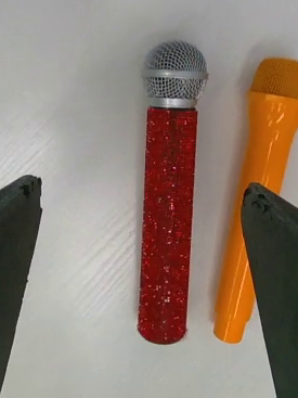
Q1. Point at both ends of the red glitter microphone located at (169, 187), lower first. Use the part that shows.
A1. (162, 343) and (175, 41)

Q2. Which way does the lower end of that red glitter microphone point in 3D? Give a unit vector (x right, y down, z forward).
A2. (-0.03, 0.96, 0.28)

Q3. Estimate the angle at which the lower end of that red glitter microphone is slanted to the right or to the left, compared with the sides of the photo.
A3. 2° to the left

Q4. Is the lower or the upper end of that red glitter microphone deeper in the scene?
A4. the lower end

